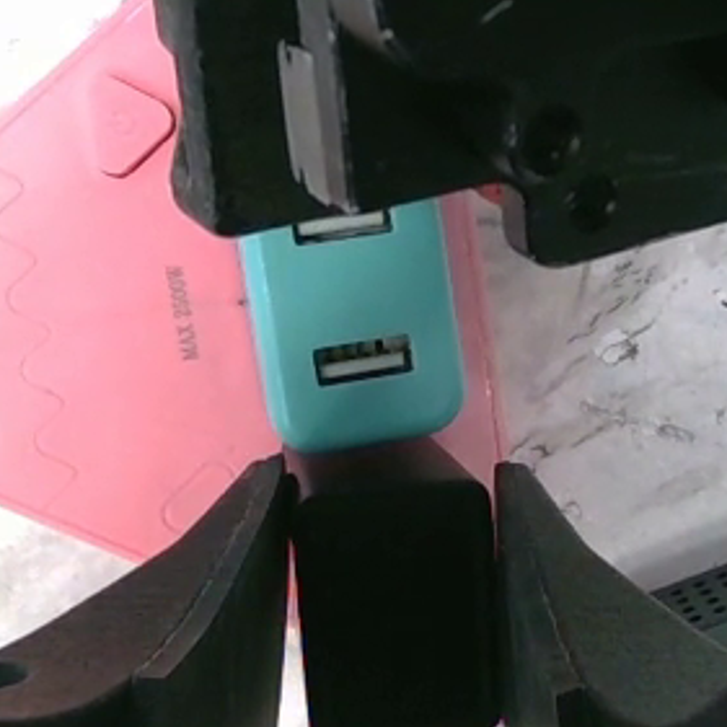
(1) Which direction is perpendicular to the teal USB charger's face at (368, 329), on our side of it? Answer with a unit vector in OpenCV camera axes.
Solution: x=0.09, y=0.06, z=-0.99
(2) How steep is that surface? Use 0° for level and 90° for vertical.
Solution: 10°
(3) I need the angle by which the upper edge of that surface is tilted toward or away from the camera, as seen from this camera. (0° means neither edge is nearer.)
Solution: toward the camera by 2°
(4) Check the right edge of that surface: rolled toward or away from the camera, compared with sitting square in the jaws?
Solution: away from the camera
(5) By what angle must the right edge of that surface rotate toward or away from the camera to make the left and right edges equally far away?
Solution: turn it toward the camera by 6°
